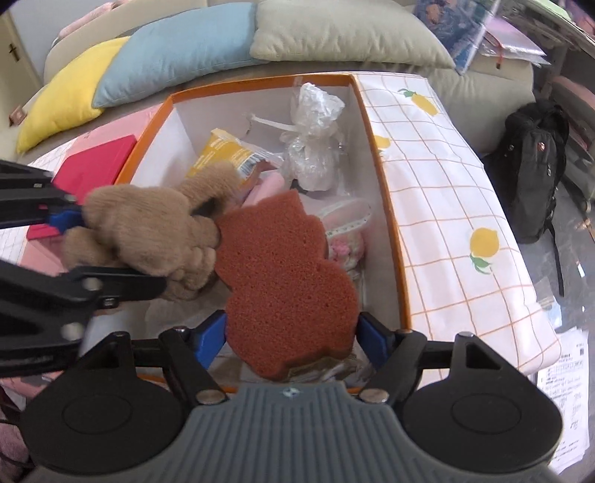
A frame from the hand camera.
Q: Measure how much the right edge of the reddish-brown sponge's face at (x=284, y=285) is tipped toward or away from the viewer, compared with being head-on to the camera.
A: Toward by 6°.
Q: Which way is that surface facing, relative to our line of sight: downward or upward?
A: Up.
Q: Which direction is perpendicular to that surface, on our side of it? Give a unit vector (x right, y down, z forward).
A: x=-0.06, y=-0.48, z=-0.88
